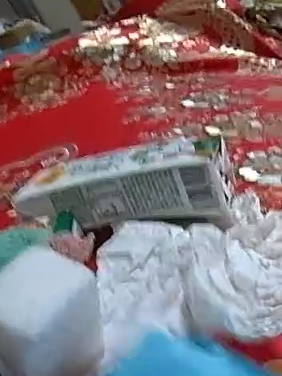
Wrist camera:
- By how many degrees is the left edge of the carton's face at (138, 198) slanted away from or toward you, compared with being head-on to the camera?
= away from me by 19 deg
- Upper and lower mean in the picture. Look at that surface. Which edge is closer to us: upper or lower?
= the upper edge
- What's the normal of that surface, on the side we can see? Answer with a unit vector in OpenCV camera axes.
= x=-0.31, y=0.19, z=-0.93
